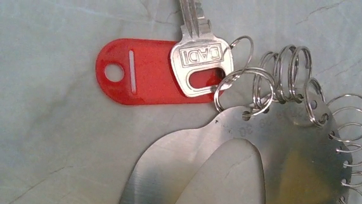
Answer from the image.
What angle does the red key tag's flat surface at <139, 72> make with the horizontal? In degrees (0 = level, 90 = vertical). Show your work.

Normal (right, down, forward): x=0.28, y=-0.03, z=-0.96
Up: x=0.32, y=-0.06, z=-0.95
Result: 3 degrees

